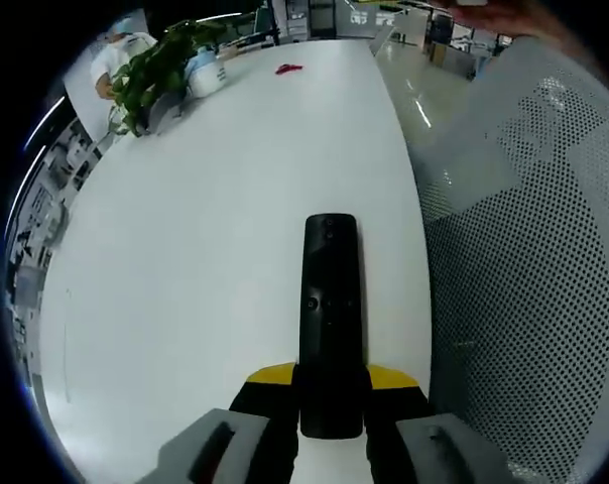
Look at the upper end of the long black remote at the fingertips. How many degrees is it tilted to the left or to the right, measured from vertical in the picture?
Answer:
0 deg
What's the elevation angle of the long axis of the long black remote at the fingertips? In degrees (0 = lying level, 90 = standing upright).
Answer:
2 deg
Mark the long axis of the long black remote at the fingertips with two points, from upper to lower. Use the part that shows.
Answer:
(x=331, y=214) and (x=330, y=438)
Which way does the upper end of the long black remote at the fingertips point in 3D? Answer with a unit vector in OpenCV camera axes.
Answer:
(0.06, -0.89, 0.45)
